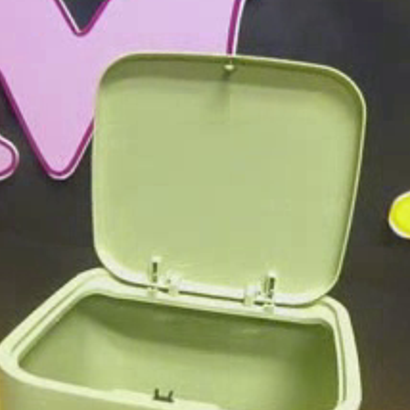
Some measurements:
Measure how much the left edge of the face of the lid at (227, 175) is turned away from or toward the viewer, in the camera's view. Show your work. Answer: Normal (right, down, forward): (-0.17, 0.23, -0.96)
Result: Away from the viewer by 8 degrees
